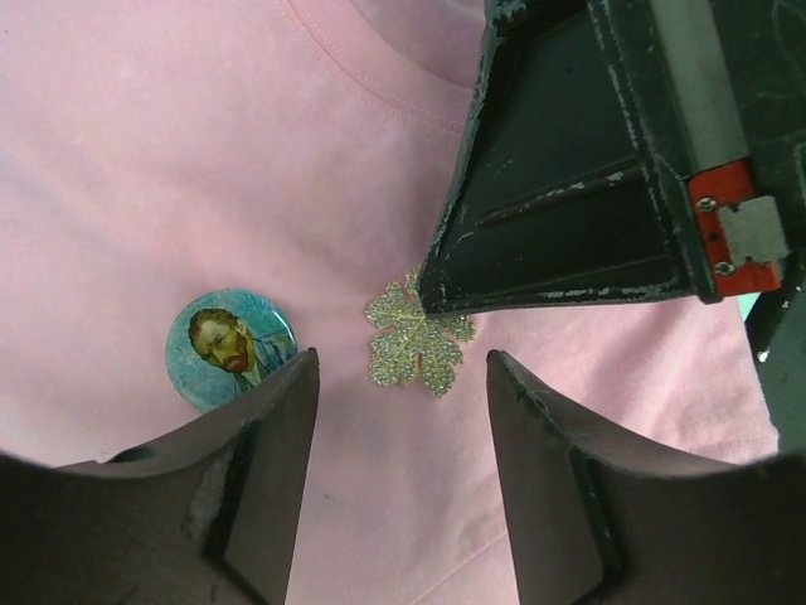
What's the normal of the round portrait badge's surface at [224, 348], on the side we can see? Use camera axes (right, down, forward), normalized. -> x=0.01, y=-0.06, z=-1.00
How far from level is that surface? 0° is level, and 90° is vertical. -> 1°
